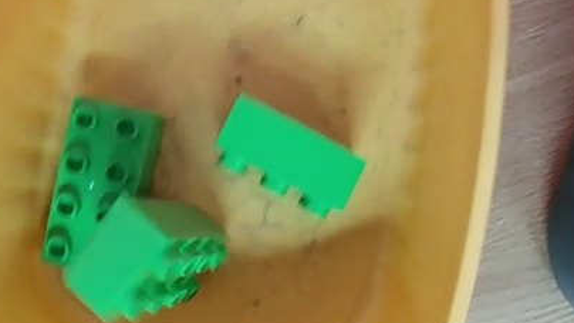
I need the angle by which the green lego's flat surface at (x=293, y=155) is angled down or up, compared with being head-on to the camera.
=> 3° down
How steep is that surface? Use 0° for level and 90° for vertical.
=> 3°
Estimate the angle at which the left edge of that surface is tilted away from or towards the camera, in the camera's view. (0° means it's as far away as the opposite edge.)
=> 2° towards the camera
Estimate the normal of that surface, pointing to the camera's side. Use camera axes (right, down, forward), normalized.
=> x=0.03, y=0.06, z=-1.00
